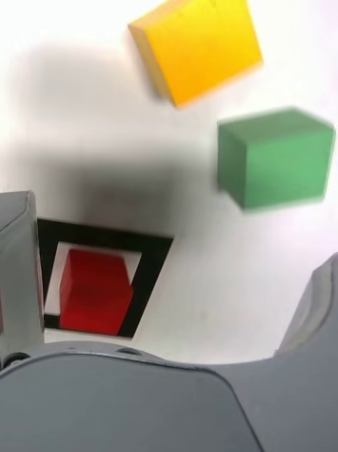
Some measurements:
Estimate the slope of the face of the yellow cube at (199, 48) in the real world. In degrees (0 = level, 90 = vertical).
2 degrees

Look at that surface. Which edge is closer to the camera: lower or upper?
The upper edge

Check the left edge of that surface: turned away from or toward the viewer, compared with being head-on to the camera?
Toward the viewer

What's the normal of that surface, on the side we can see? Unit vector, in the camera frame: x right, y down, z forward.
x=0.22, y=0.54, z=-0.81

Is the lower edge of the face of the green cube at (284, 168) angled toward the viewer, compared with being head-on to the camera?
No

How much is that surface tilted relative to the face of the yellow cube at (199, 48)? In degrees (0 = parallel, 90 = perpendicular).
1 degree

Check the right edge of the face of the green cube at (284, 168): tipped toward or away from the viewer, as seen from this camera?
Away from the viewer

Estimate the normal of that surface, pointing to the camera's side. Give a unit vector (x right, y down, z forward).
x=0.24, y=0.54, z=-0.81

